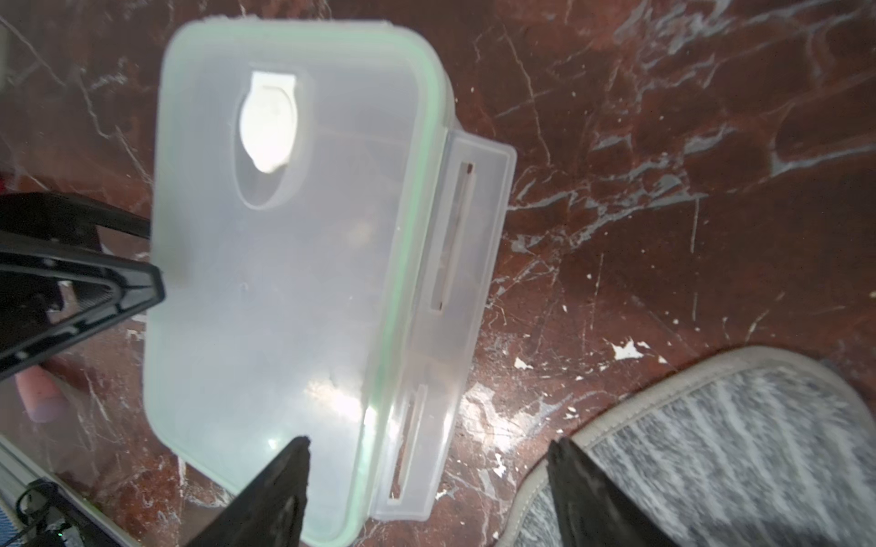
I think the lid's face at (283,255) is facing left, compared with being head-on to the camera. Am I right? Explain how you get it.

Normal (right, down, forward): [-0.28, 0.08, -0.96]
Result: yes

